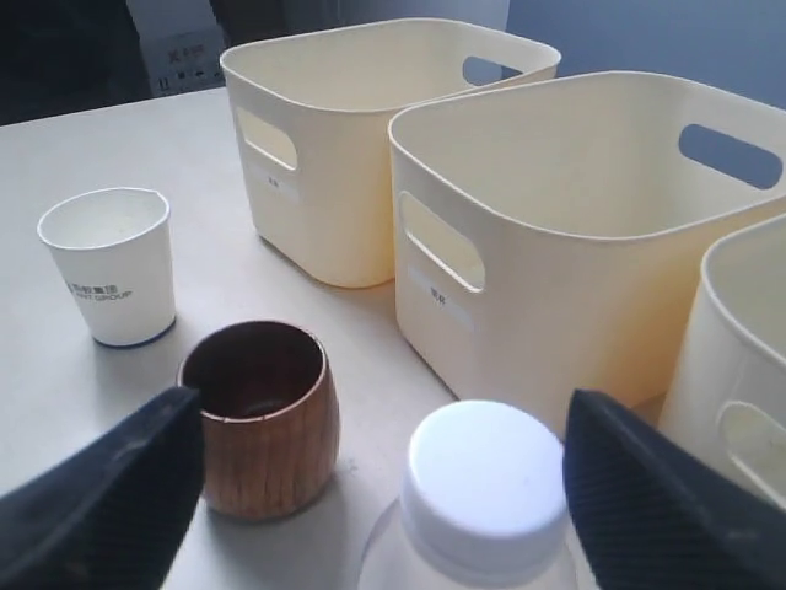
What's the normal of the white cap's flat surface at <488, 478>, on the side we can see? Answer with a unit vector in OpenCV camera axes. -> [0.00, -0.79, -0.61]
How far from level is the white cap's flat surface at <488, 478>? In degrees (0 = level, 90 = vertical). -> 0°
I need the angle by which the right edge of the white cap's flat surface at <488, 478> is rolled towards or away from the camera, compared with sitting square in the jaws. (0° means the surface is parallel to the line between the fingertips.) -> towards by 2°
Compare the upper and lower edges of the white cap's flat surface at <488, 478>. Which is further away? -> upper
